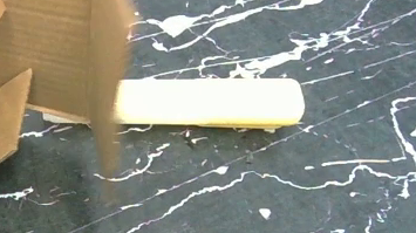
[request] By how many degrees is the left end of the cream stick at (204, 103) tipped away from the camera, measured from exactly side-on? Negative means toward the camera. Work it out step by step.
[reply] Ends: left (115, 102); right (305, 104)
Axis, right to left (right, down, forward): [-0.97, -0.05, -0.22]
Result: -13
